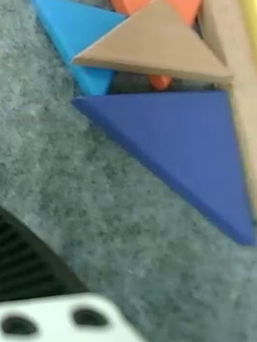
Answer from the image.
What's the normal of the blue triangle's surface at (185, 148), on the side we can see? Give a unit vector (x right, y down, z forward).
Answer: x=0.38, y=-0.13, z=-0.91
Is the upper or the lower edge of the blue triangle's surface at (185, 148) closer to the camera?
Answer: The lower edge.
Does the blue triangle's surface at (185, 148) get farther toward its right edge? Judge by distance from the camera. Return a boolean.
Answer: True
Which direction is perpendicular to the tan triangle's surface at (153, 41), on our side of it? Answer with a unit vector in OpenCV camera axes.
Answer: x=0.34, y=-0.18, z=-0.92
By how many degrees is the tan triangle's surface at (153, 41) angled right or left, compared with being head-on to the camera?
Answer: 24° right.
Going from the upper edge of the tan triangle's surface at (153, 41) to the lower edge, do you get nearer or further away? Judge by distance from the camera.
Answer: Nearer.
